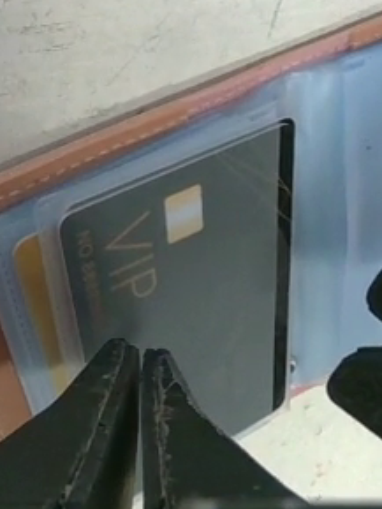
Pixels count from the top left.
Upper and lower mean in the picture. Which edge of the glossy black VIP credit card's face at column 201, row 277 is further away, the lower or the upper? the lower edge
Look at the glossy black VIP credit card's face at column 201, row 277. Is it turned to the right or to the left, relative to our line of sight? to the right
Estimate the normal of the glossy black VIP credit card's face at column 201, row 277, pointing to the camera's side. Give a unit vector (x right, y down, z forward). x=0.59, y=0.43, z=-0.69
